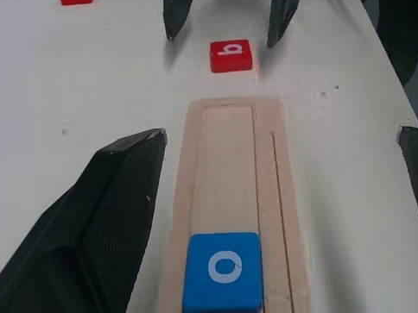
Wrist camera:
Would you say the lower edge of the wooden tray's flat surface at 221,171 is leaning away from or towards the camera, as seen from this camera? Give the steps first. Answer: Normal (right, down, forward): x=-0.18, y=-0.65, z=-0.74
Result: towards
